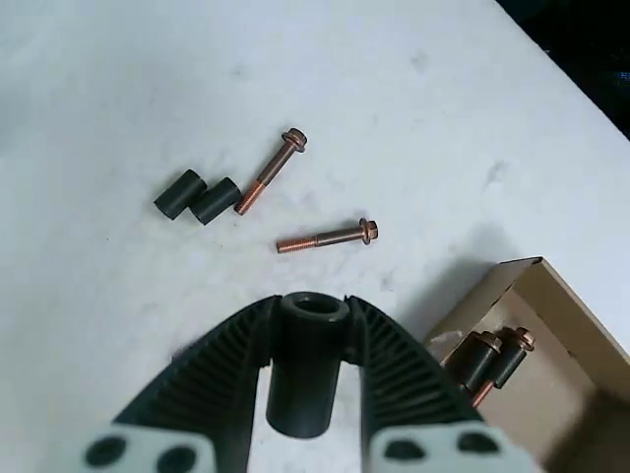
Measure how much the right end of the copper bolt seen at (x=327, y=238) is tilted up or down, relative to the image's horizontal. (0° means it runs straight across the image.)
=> 10 deg up
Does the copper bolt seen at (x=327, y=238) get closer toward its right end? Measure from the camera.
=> No
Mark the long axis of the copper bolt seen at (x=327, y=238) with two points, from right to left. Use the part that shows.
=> (x=377, y=229) and (x=276, y=248)
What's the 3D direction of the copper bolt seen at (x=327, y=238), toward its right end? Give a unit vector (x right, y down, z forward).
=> [0.97, -0.18, 0.14]
